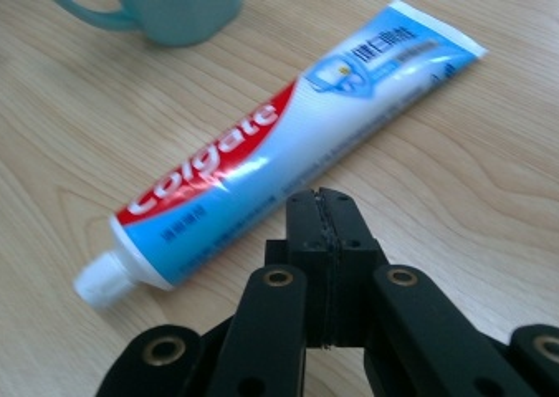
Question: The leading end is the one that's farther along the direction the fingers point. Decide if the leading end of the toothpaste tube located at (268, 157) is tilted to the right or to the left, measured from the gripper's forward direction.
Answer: Right

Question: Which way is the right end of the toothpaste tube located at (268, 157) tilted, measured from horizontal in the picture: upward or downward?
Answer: Up

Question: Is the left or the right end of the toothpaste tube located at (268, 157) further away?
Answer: Right

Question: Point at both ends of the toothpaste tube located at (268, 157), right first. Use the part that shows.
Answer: (459, 10) and (84, 299)

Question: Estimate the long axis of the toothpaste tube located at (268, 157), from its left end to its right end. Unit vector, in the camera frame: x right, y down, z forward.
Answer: x=0.74, y=-0.61, z=0.28

